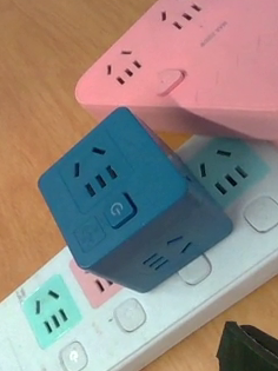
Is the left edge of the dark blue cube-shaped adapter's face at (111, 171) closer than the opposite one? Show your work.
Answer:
Normal (right, down, forward): [-0.43, -0.33, -0.84]
Result: no
